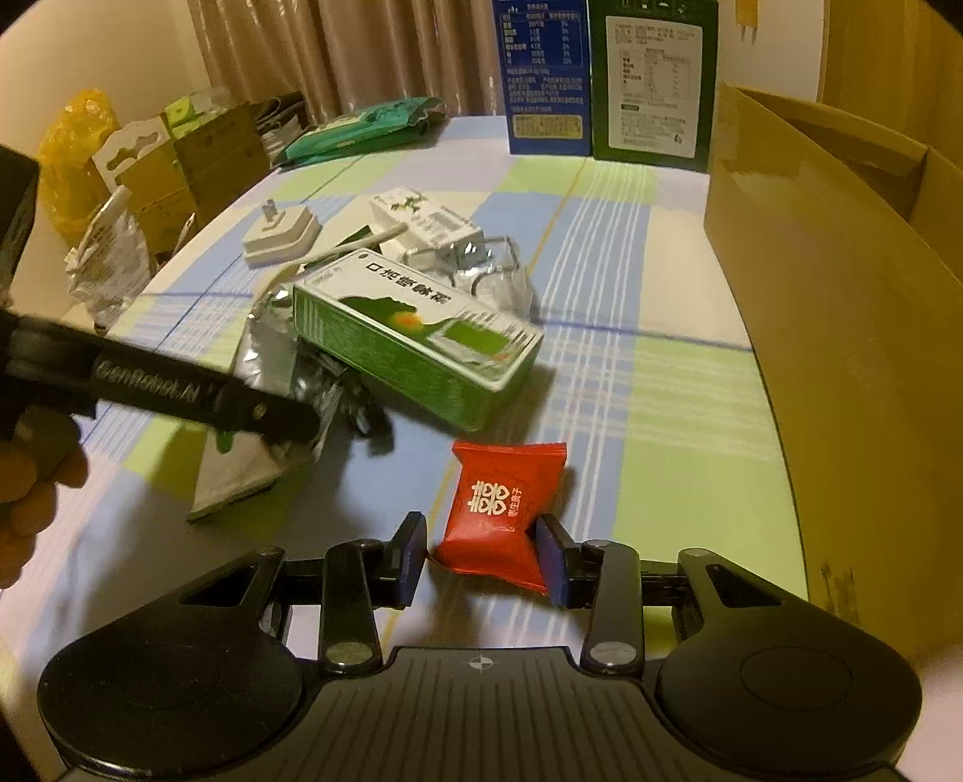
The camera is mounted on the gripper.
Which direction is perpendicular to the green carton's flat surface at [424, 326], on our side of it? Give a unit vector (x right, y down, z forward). x=0.21, y=-0.64, z=-0.74
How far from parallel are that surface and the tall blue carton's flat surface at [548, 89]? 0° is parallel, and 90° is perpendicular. 86°
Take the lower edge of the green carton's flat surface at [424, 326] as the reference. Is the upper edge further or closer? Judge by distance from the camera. further
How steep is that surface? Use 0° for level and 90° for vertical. 18°
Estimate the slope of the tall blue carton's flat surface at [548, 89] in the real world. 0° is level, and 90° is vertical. 89°
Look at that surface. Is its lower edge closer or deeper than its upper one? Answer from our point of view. deeper
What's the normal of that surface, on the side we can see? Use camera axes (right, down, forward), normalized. x=-0.25, y=0.74, z=-0.62
